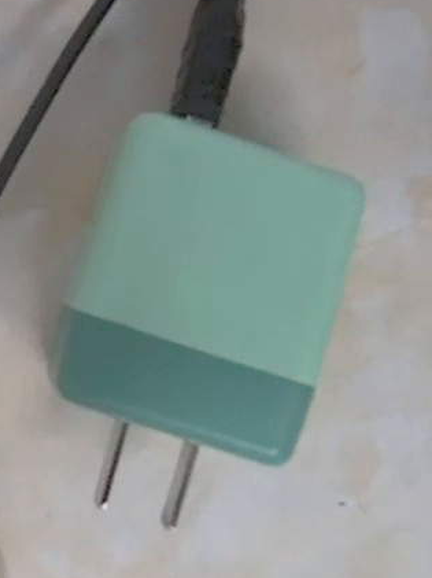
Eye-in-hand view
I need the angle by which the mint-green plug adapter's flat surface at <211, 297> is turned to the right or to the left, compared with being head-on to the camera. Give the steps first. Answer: Normal (right, down, forward): [0.22, 0.05, -0.97]
Result: right by 12 degrees
